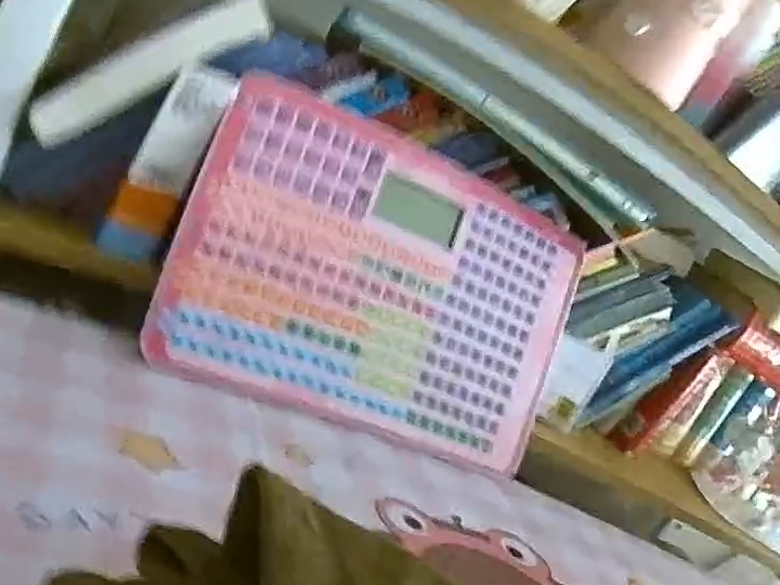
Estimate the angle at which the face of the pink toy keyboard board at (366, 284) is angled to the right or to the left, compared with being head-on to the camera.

28 deg right

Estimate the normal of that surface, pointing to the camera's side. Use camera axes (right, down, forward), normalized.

x=0.49, y=-0.05, z=-0.87

